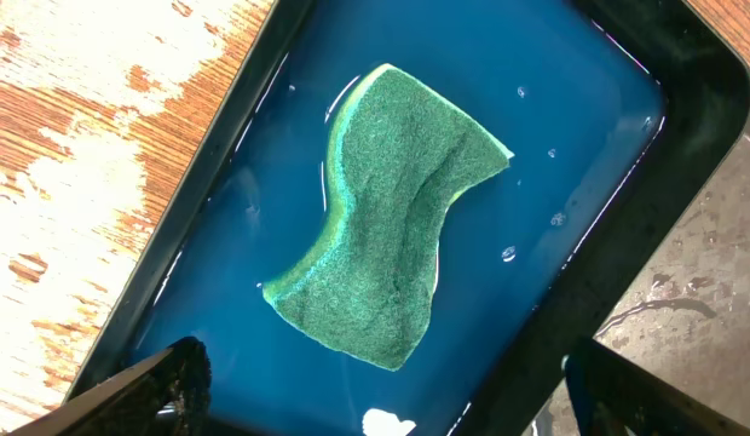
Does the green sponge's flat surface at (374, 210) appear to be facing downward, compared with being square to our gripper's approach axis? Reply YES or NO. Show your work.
Normal (right, down, forward): x=0.12, y=0.27, z=-0.95
Fingers: x=0.03, y=-0.44, z=0.90
Result: NO
